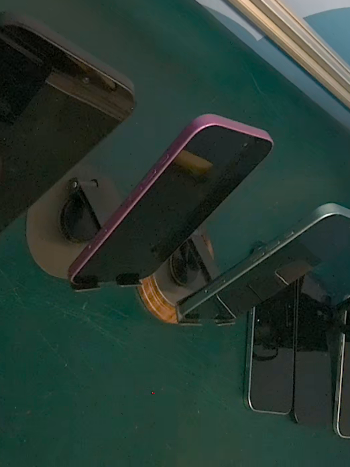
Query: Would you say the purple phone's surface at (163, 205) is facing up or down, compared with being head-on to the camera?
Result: Down.
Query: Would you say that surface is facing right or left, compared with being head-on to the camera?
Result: Right.
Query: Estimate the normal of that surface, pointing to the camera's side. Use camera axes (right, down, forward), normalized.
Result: (0.37, 0.83, -0.43)
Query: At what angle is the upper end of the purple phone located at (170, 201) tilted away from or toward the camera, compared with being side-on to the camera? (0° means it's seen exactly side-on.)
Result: Toward by 35 deg.
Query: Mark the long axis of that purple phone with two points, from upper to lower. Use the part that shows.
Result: (250, 114) and (83, 299)
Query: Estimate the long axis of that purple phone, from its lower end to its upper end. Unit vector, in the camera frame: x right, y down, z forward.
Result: (0.59, -0.56, -0.57)
